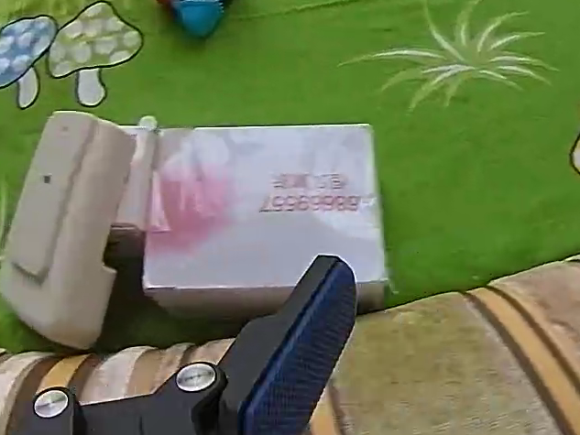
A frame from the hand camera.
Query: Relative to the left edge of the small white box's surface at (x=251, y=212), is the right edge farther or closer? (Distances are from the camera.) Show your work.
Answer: Normal (right, down, forward): (-0.11, -0.40, -0.91)
Result: Closer
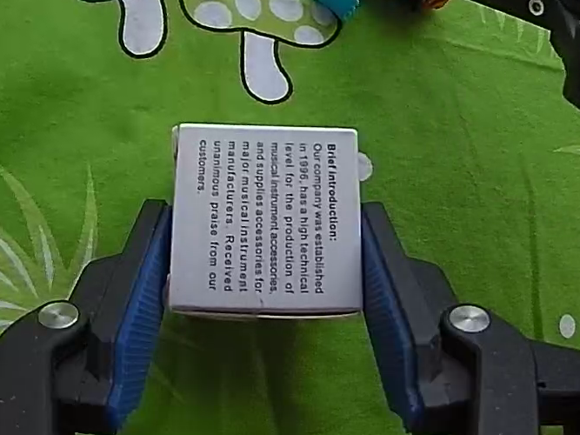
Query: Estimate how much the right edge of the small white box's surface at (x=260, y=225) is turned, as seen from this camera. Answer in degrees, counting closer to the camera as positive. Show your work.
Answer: Normal (right, down, forward): (0.15, -0.17, -0.97)
Result: -6
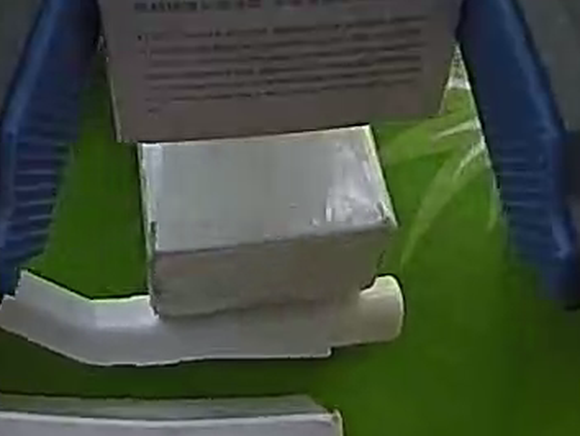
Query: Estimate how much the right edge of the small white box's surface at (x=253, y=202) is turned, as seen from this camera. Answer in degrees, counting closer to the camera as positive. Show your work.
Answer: Normal (right, down, forward): (0.11, -0.34, -0.93)
Result: -5
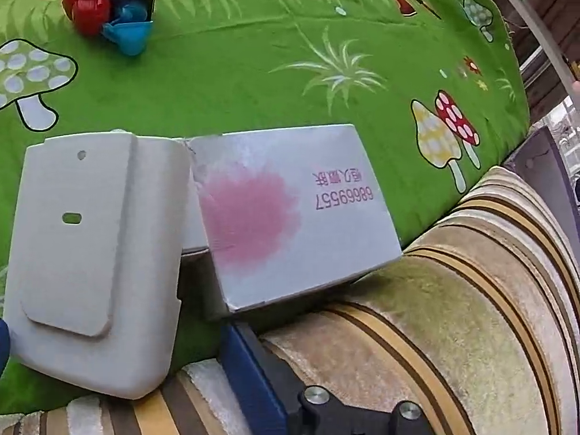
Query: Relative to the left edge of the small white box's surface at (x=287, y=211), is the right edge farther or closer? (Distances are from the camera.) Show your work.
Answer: Normal (right, down, forward): (0.44, -0.31, -0.84)
Result: Farther
